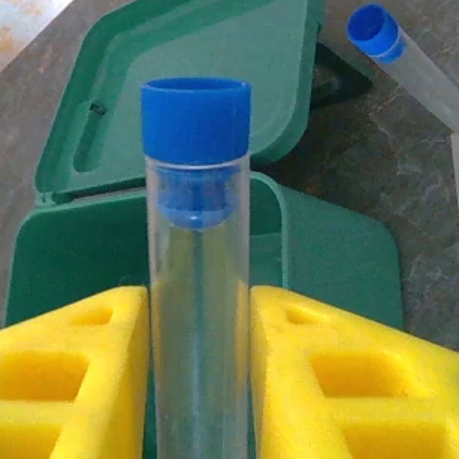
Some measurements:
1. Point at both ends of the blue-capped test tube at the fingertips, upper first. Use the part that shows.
(199, 78) and (196, 458)
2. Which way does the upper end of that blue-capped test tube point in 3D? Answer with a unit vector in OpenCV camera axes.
x=0.02, y=-0.92, z=-0.40
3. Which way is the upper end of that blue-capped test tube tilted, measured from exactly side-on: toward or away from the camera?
Toward.
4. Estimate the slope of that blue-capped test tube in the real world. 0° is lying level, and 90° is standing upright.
24°.
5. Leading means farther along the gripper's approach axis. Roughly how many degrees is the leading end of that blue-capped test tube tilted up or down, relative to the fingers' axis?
Up by 75°.
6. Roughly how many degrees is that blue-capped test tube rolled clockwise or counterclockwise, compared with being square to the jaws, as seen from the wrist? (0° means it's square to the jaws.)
Clockwise by 1°.
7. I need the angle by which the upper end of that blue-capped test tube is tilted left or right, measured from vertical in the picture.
0°.
